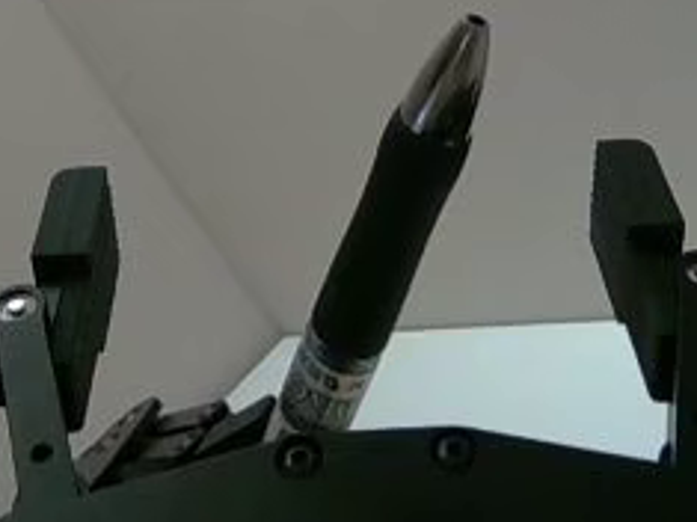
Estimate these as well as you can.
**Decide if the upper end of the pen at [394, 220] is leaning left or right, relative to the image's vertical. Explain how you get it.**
Ends: upper [476, 15]; lower [304, 444]
Result: Right.

